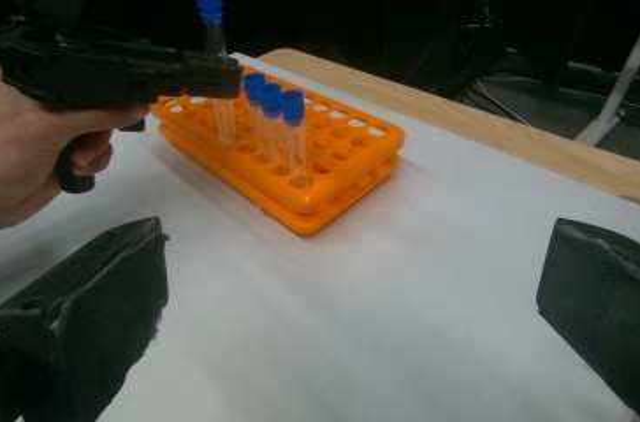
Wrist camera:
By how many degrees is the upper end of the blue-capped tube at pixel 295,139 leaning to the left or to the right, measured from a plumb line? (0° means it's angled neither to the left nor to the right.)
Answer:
Right by 1°
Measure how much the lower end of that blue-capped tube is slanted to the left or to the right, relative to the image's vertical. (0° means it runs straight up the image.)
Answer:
Right by 5°
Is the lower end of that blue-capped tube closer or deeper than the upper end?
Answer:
Deeper
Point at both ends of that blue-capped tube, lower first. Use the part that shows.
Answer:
300,187 and 290,90
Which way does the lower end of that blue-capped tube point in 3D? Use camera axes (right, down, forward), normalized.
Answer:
[0.03, 0.69, 0.72]
